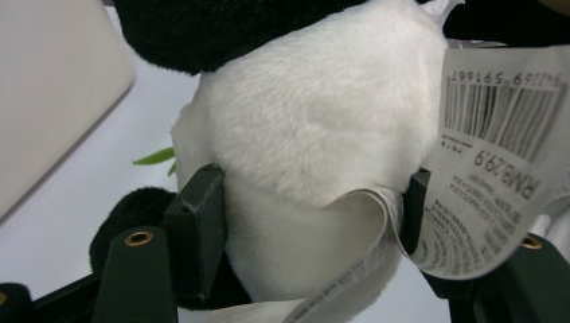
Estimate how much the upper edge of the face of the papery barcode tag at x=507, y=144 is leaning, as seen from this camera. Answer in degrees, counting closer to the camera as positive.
-2

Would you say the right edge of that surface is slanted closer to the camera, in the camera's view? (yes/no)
Yes

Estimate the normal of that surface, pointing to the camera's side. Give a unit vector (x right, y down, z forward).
[-0.99, -0.01, -0.11]

